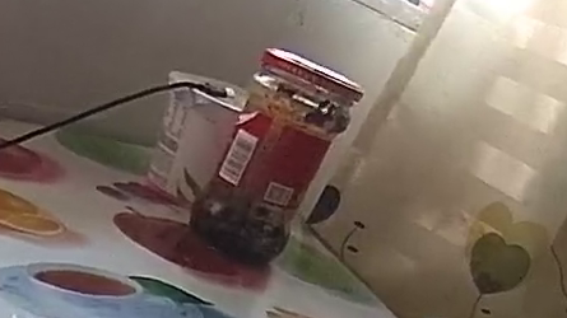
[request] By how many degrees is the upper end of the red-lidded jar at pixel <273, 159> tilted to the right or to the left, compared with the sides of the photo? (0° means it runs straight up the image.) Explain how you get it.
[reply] Ends: upper <319, 64>; lower <228, 256>
Result: 25 deg right
